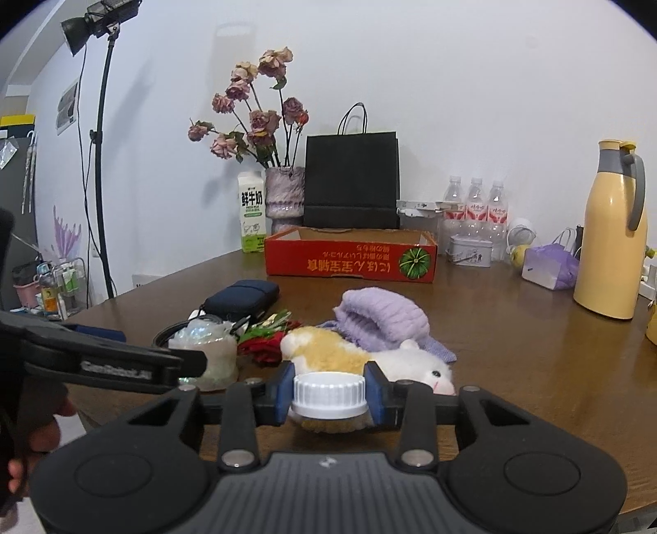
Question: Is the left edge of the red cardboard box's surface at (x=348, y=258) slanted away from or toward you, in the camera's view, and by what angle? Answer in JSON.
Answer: {"direction": "away", "degrees": 8}

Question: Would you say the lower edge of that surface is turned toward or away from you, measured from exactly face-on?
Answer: away

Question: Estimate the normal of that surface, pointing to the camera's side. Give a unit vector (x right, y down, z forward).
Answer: (-0.19, 0.27, -0.95)

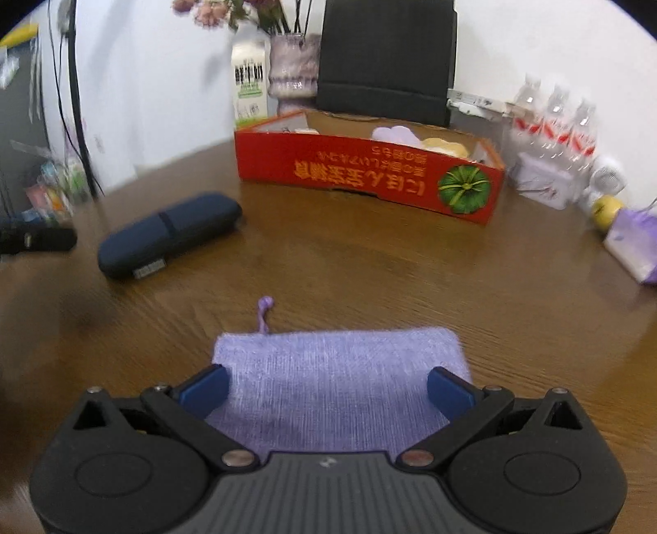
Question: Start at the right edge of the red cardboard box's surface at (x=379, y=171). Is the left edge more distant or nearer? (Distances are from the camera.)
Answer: more distant

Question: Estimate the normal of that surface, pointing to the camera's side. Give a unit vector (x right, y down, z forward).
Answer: (-0.33, 0.58, -0.74)

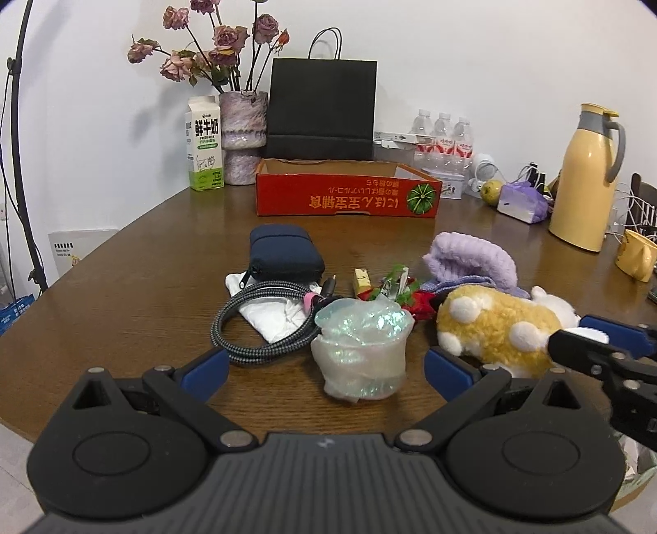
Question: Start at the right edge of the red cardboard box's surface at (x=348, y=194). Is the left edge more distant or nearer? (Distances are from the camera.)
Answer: nearer

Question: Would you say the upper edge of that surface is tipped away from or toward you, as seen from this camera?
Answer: toward

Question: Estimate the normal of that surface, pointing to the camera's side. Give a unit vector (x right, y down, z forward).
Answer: (0.15, 0.49, -0.86)

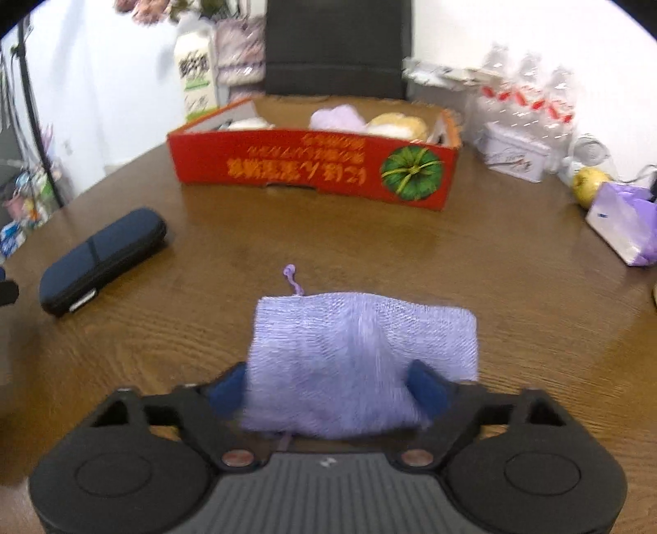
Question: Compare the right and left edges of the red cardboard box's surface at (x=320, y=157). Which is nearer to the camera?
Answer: right

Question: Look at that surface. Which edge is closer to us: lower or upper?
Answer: upper

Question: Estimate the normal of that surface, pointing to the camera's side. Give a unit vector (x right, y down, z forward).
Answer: (-0.26, 0.66, -0.70)

